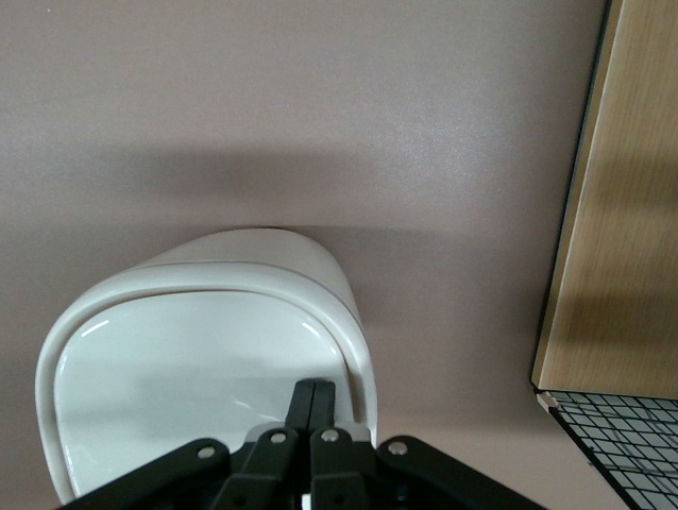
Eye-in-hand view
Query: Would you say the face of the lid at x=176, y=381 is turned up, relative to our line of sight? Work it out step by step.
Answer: Normal (right, down, forward): [-0.02, 0.21, -0.98]
Result: No
